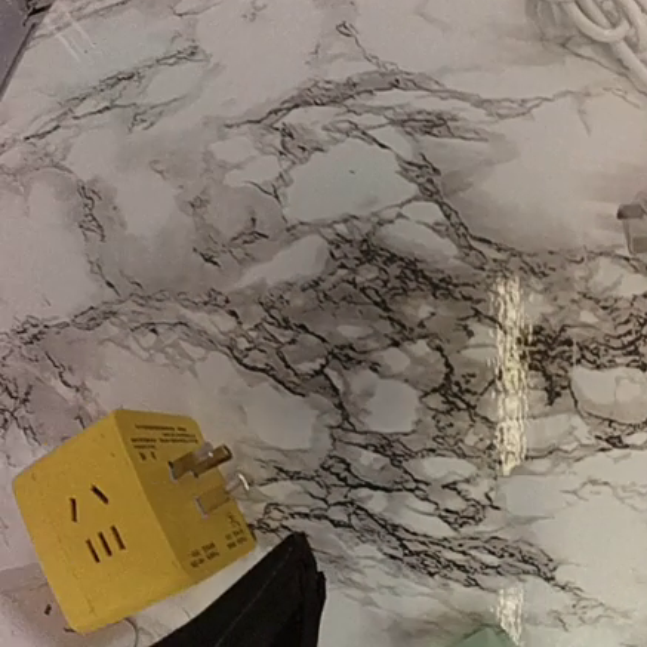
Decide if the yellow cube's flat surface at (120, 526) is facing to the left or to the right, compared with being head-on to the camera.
To the left.

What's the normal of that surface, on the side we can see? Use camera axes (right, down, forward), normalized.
(-0.22, -0.19, -0.96)

